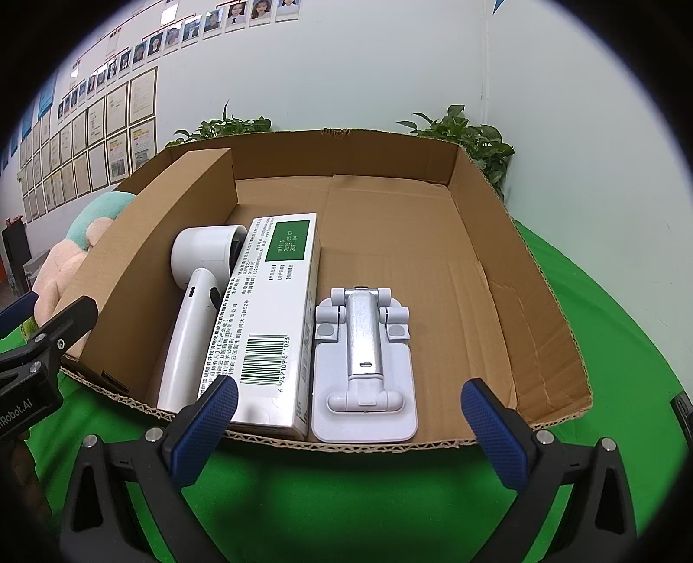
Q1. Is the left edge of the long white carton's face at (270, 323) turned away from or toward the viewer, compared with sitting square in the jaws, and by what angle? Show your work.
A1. Normal (right, down, forward): x=0.01, y=-0.65, z=-0.76
Line between the fingertips: x=1.00, y=0.00, z=0.00
Result: 0°

